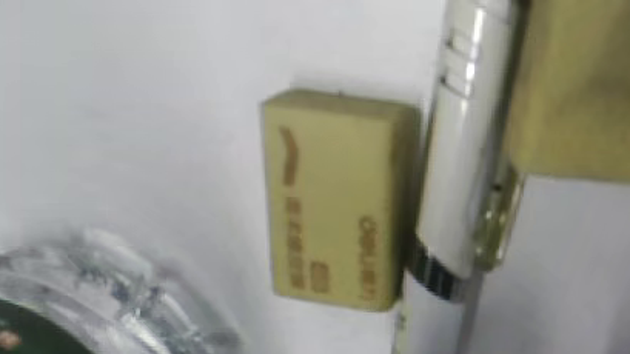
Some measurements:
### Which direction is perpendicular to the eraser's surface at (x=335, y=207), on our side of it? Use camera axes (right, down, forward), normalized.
x=-0.35, y=0.29, z=-0.89

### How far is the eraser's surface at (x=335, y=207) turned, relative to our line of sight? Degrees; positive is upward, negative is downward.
-20

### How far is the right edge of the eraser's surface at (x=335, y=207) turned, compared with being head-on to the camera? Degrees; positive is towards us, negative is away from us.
20

